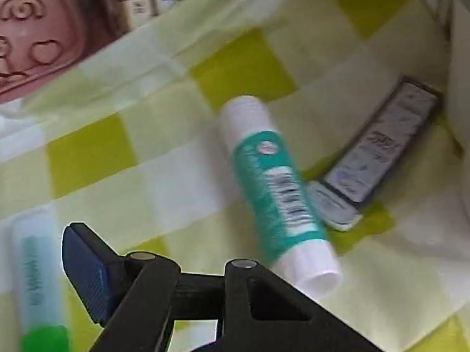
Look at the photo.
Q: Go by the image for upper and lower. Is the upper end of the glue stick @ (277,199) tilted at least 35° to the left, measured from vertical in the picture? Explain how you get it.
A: Ends: upper (230,100); lower (315,302)
Result: No
